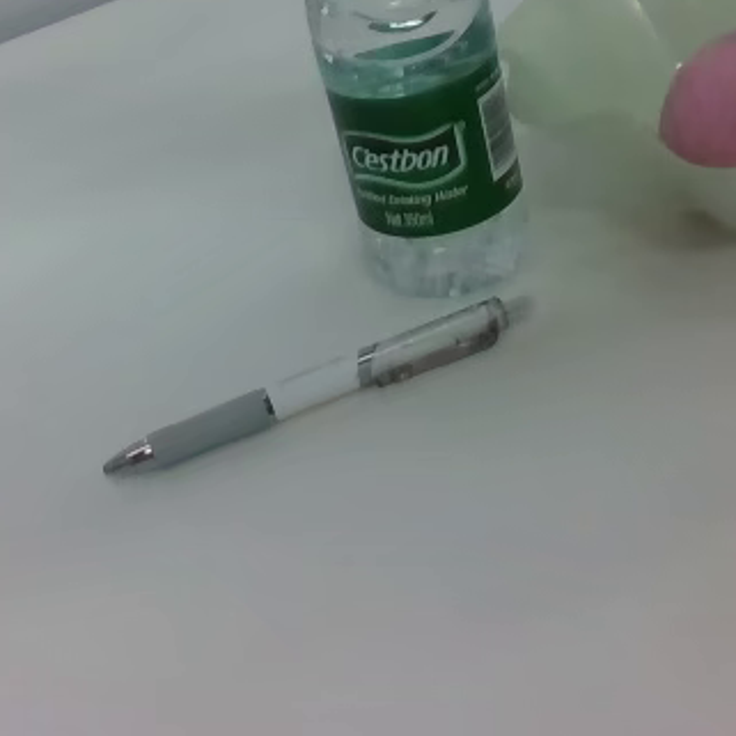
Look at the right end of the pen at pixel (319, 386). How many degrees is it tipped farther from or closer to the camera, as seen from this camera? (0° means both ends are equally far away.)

7 deg farther from the camera

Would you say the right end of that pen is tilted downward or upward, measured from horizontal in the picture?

Upward

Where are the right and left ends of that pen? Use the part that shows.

(530, 305) and (104, 470)

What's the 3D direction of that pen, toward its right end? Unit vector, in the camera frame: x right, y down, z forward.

x=0.92, y=-0.35, z=0.16

